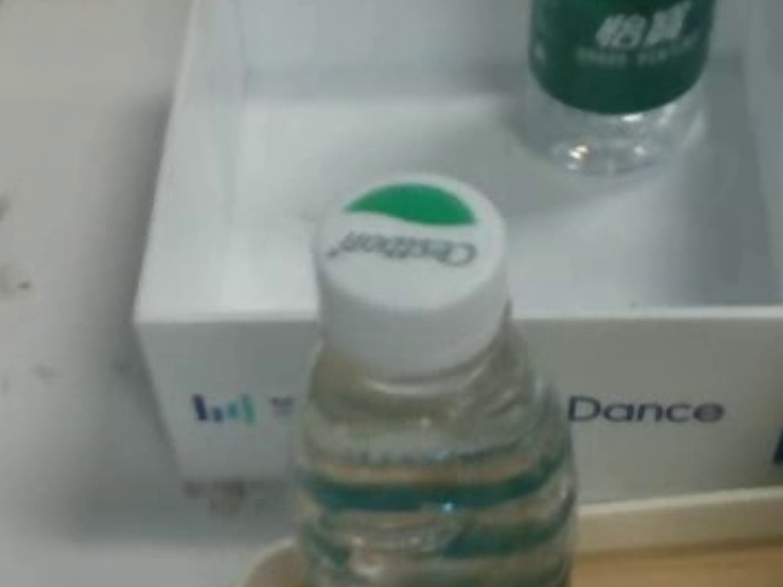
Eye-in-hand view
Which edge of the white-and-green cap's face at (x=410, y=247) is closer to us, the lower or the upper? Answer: Lower
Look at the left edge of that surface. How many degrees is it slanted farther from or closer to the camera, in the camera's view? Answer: Farther by 4°
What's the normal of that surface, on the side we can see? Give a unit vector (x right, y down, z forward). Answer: (-0.07, -0.61, -0.79)
